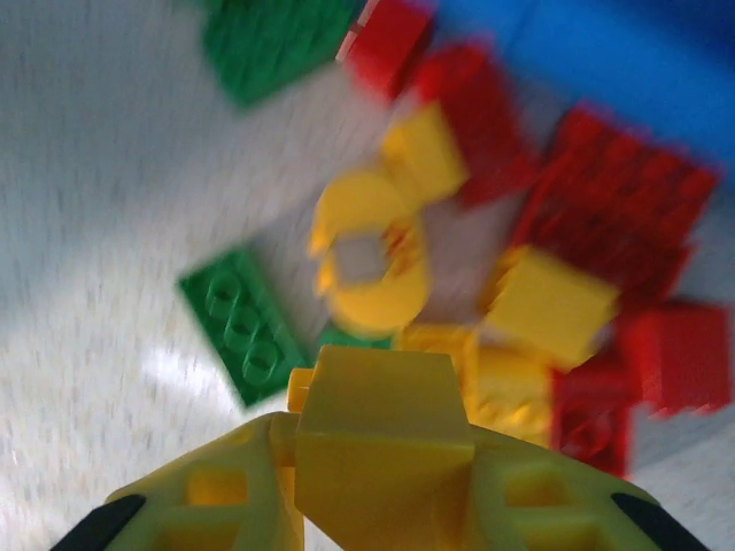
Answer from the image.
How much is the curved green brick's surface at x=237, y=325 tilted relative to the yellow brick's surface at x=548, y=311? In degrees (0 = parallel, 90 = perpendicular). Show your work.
Normal (right, down, forward): x=-0.05, y=0.04, z=-1.00
Other normal: x=-0.06, y=0.07, z=-1.00
Result: 2°.
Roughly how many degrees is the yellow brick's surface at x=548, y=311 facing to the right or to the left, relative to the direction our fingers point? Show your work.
Normal (right, down, forward): x=-0.06, y=0.07, z=-1.00
Fingers: x=0.01, y=-0.43, z=0.90
Result: To the left by 3°.
